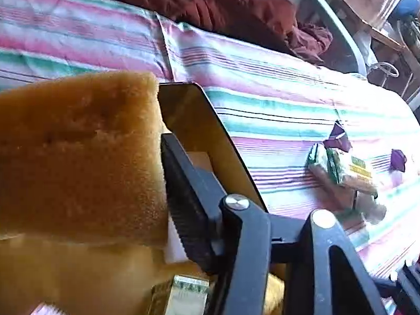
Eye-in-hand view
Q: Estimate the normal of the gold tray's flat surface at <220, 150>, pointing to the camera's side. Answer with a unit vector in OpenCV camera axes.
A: [-0.68, 0.18, -0.71]
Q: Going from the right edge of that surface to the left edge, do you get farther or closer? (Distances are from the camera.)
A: Farther
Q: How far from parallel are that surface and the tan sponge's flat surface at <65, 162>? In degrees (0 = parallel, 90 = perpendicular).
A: 57°
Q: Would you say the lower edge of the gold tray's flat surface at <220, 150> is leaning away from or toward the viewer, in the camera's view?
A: Away from the viewer
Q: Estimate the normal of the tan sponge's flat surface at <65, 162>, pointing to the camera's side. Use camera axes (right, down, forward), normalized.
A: [0.21, -0.03, -0.98]
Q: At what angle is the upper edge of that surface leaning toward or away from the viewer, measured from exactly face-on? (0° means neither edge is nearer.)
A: 1° away from the viewer
